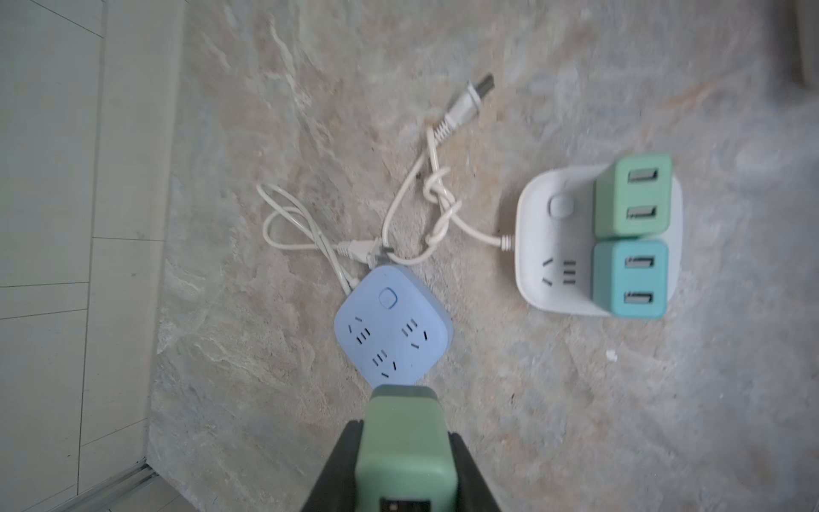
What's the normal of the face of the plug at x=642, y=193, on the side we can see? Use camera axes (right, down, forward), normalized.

[-0.30, -0.04, -0.95]

